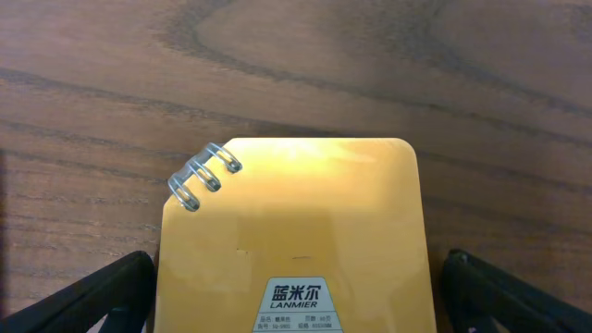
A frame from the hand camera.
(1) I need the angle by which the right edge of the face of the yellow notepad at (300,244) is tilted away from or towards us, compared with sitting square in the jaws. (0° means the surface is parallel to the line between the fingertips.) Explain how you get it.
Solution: Normal (right, down, forward): x=0.00, y=-0.26, z=-0.97
Line between the fingertips: x=1.00, y=0.01, z=0.00
Result: Towards us by 1°
